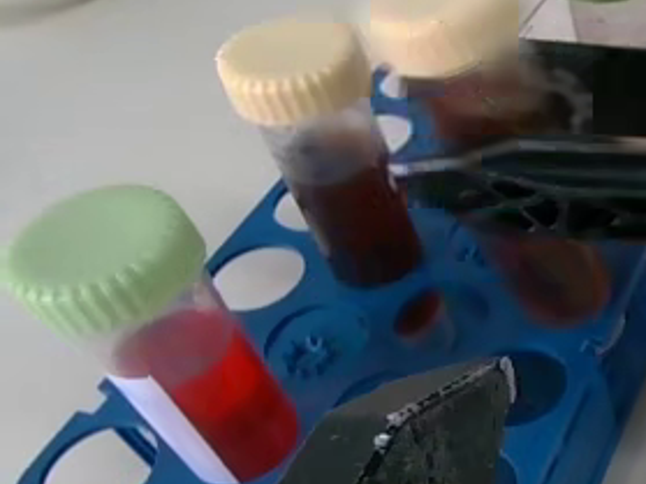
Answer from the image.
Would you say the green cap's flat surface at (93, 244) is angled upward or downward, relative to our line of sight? up
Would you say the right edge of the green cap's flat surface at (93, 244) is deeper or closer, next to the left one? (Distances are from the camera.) closer
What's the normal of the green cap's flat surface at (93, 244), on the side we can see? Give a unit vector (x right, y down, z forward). [-0.23, -0.70, -0.68]
